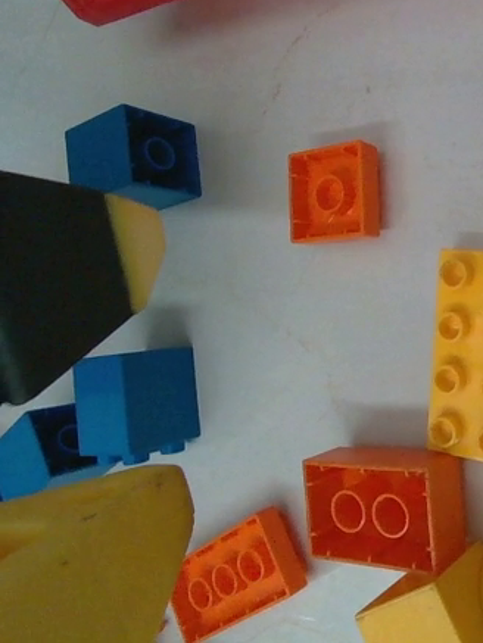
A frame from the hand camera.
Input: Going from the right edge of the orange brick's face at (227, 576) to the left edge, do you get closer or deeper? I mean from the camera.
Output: deeper
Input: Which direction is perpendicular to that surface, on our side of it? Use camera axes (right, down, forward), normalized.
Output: x=-0.69, y=0.06, z=-0.72
